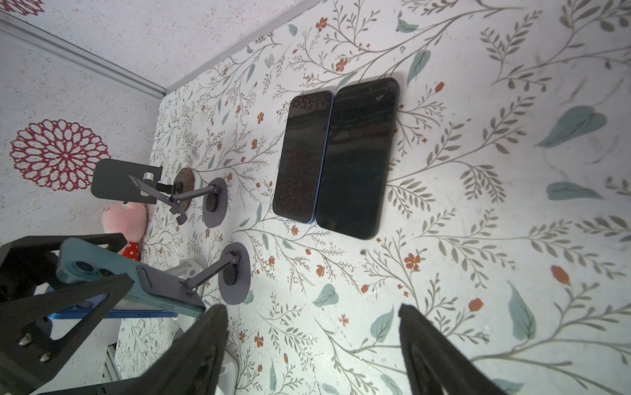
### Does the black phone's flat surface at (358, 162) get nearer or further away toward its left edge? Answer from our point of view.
further away

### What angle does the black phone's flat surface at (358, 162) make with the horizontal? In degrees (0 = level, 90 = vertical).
2°

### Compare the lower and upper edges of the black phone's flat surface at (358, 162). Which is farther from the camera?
upper

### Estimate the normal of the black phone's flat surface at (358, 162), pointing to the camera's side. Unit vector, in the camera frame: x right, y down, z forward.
[-0.62, -0.10, -0.78]

